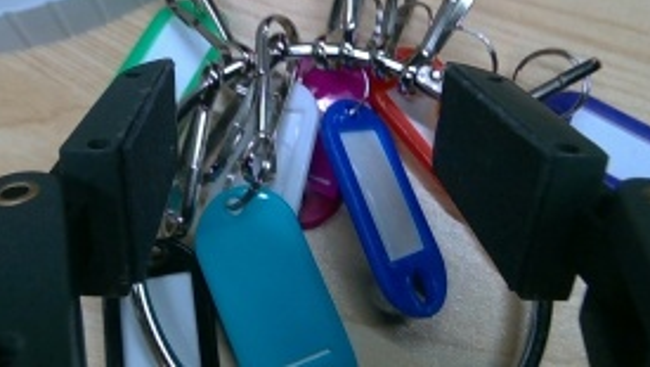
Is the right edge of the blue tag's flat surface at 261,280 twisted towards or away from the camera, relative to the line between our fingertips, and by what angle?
4° towards
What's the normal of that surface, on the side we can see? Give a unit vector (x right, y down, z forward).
(0.05, -0.07, -1.00)
